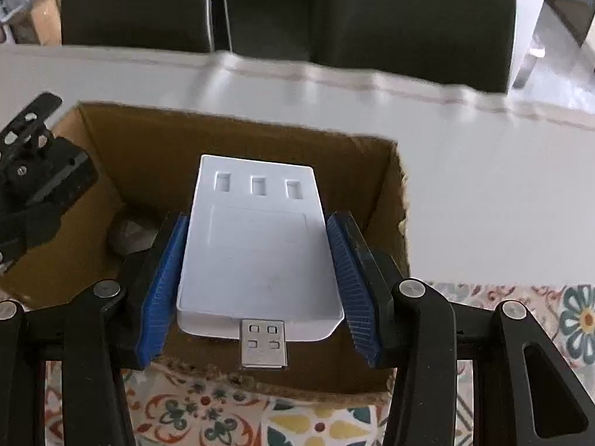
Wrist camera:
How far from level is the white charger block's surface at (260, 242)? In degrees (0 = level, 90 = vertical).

17 degrees

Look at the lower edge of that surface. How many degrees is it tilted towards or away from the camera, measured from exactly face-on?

towards by 39 degrees

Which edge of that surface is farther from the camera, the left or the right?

right

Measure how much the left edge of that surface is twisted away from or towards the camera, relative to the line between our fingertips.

towards by 8 degrees

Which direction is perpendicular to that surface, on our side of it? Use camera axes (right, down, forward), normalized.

(0.21, -0.67, -0.72)

